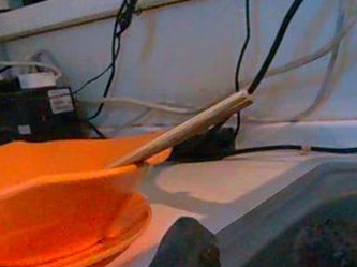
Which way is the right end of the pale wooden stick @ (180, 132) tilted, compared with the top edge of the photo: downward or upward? Upward
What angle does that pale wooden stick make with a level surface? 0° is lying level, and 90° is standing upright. 22 degrees
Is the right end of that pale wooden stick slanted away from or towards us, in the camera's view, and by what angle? 21 degrees towards us
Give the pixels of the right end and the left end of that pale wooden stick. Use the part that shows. (249, 95) and (110, 170)
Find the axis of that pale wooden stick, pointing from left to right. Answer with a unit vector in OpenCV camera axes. [0.82, -0.45, -0.36]
